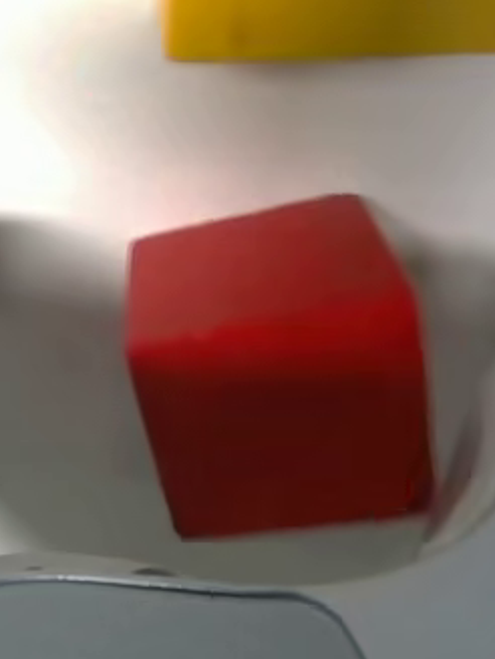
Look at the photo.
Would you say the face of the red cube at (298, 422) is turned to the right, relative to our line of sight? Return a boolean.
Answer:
true
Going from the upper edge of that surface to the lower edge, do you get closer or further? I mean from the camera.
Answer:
further
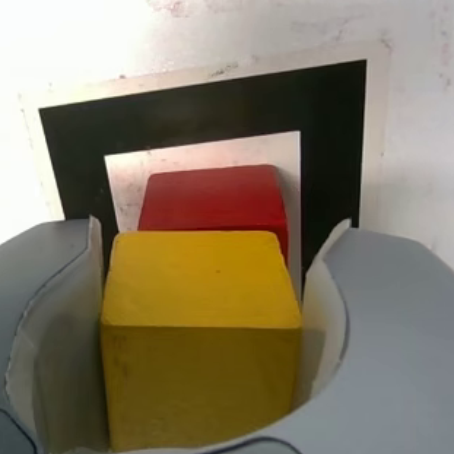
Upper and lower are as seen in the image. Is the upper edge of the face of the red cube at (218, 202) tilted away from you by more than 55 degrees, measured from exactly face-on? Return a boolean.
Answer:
true
